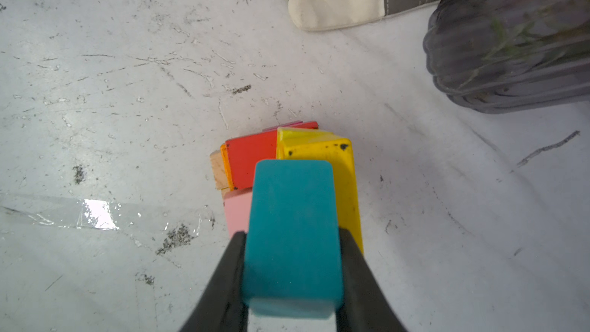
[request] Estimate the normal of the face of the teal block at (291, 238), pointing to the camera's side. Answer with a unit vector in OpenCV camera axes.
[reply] x=0.01, y=-0.47, z=-0.88
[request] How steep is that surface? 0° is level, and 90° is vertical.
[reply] 40°
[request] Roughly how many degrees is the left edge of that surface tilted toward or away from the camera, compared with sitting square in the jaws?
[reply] 1° away from the camera
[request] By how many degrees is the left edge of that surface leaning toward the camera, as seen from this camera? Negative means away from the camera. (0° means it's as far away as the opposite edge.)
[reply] 0
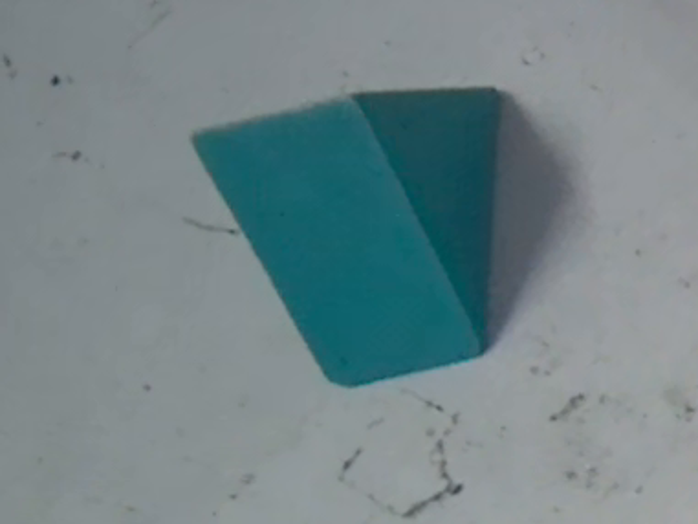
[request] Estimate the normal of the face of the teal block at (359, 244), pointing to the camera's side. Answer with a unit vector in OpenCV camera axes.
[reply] x=-0.55, y=0.20, z=-0.81
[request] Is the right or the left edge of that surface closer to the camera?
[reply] The right edge
